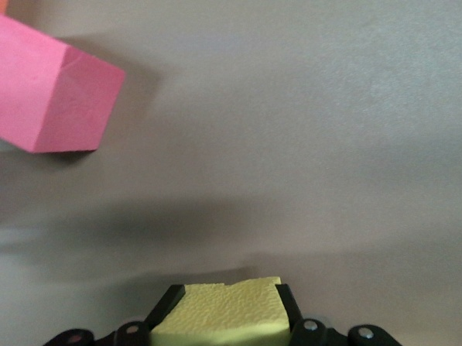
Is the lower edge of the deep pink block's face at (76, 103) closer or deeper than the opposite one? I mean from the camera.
deeper
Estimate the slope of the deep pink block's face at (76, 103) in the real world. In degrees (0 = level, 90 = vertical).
87 degrees
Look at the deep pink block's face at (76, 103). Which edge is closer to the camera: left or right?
left
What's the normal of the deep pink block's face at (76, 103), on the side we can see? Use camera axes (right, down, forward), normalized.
x=0.91, y=0.42, z=-0.06
